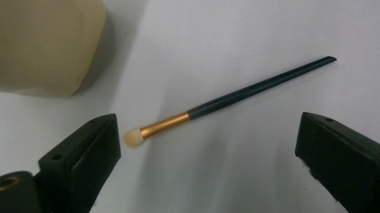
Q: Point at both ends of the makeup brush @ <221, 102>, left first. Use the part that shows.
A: <124, 140> and <335, 57>
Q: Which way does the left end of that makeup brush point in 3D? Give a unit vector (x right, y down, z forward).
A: (-0.93, 0.37, 0.02)
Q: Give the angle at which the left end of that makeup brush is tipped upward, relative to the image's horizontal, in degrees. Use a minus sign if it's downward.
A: -22
